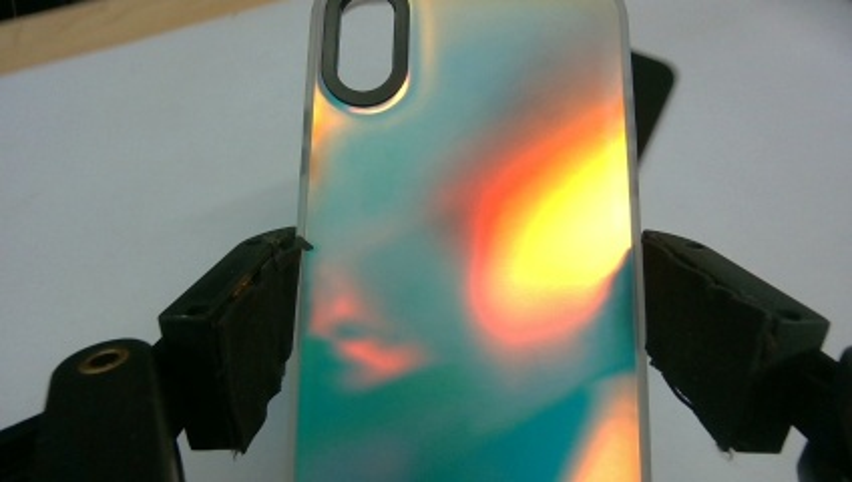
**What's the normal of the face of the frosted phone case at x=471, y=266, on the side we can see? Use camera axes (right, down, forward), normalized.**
x=0.05, y=-0.11, z=-0.99

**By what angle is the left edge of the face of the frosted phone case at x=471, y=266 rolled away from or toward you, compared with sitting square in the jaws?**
3° toward me

